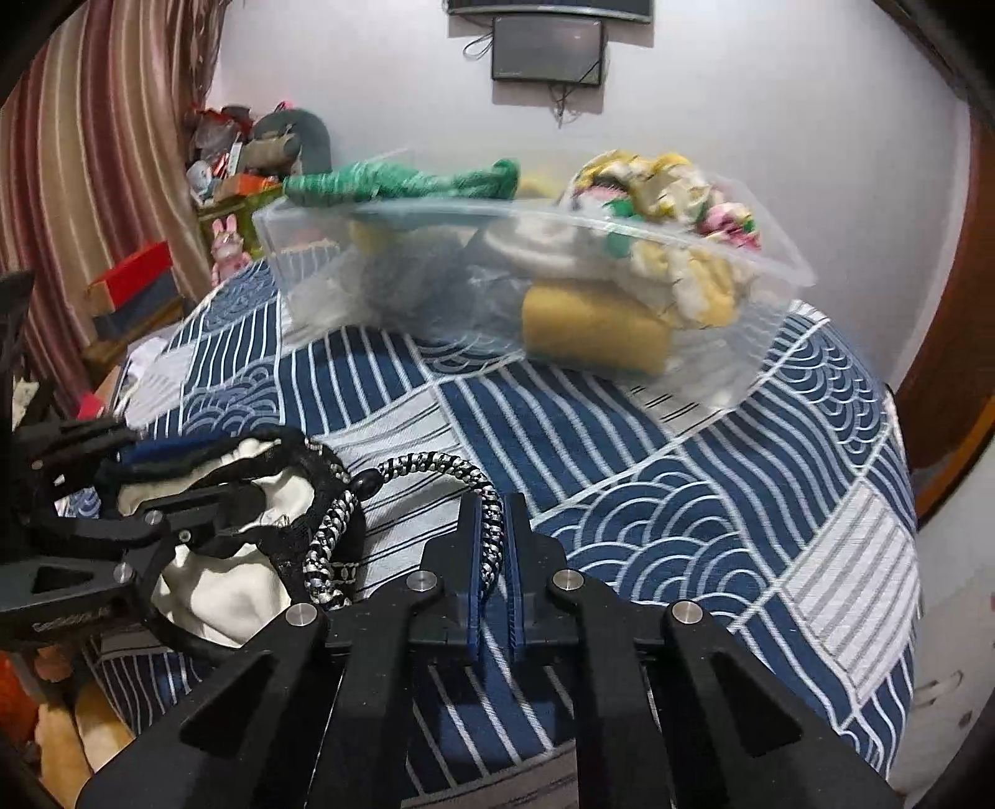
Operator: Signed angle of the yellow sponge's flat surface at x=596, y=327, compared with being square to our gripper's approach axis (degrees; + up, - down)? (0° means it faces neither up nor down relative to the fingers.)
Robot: -38
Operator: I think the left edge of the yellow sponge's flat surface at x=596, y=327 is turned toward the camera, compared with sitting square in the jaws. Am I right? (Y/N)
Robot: N
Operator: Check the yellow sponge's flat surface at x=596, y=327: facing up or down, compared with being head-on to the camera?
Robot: down
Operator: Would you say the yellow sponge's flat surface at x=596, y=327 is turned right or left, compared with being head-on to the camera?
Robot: left
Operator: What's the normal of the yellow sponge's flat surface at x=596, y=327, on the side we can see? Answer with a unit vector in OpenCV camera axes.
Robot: (-0.36, 0.72, -0.59)
